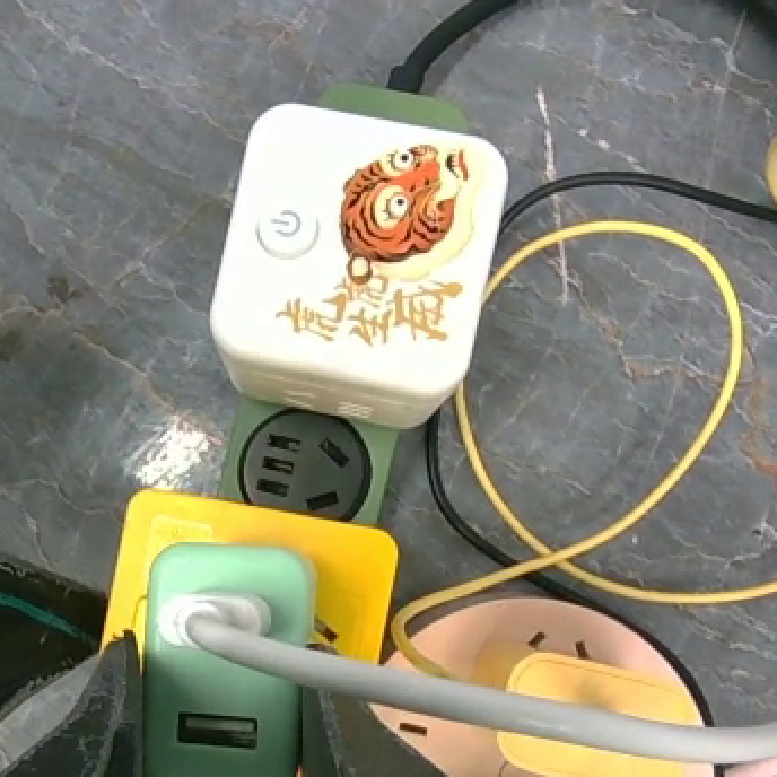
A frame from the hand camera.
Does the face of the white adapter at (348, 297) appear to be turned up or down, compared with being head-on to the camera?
up
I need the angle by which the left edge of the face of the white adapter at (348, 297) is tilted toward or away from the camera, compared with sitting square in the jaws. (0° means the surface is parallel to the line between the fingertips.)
away by 5 deg
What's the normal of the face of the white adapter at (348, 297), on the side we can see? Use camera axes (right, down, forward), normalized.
x=0.08, y=-0.18, z=-0.98
